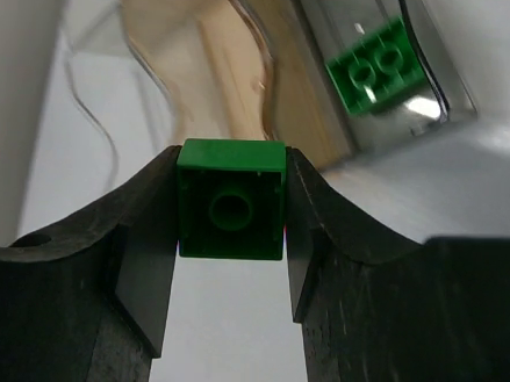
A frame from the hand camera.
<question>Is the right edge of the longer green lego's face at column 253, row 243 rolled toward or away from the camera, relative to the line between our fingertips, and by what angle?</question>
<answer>Toward by 1 deg</answer>
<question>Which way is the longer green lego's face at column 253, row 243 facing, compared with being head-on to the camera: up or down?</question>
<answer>Down</answer>
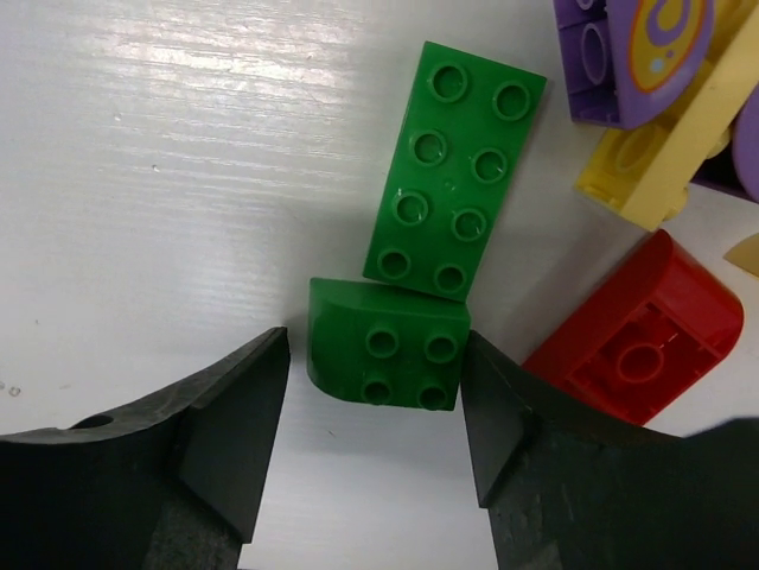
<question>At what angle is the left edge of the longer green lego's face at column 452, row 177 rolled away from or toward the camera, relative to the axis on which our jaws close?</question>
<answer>0 deg</answer>
